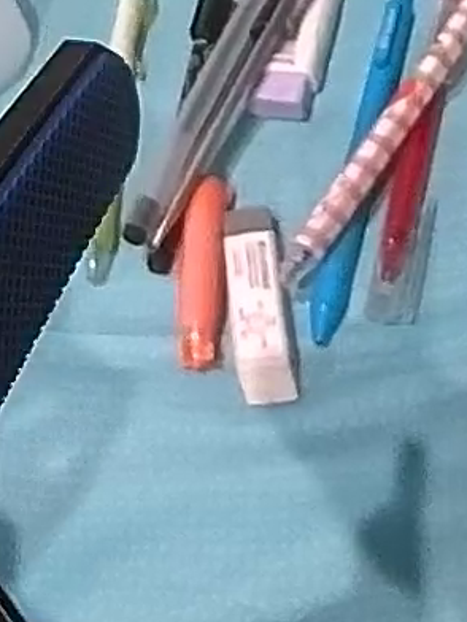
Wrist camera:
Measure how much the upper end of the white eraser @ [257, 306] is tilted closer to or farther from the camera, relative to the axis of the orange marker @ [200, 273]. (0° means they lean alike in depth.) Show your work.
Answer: Ends: upper [246, 208]; lower [270, 404]
Axis, lower to upper (right, down, forward): x=-0.06, y=-0.89, z=0.45
Other ends: upper [206, 175]; lower [197, 371]
Other axis, lower to upper: x=0.05, y=-0.94, z=0.35
Result: Farther from the camera by 6°.
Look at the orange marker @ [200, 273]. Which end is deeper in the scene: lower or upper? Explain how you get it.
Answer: Ends: upper [206, 175]; lower [197, 371]
Axis, lower to upper (right, down, forward): x=0.05, y=-0.94, z=0.35
Result: The upper end.
